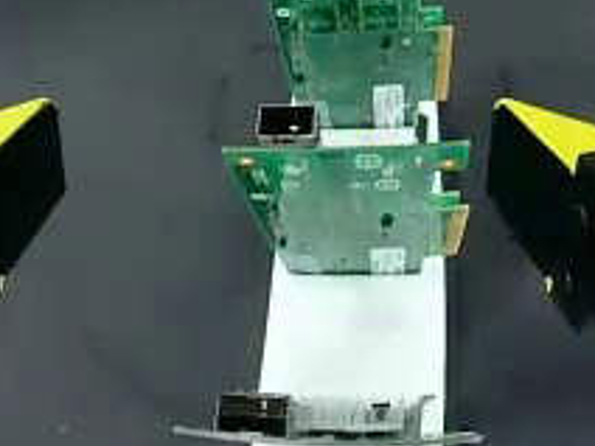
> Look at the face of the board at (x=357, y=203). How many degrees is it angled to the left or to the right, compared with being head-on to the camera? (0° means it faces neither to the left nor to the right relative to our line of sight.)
2° left
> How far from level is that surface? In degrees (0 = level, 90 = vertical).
90°
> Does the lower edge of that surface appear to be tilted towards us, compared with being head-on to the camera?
no
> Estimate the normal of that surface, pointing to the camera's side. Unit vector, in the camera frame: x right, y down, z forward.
x=-0.07, y=0.94, z=-0.34
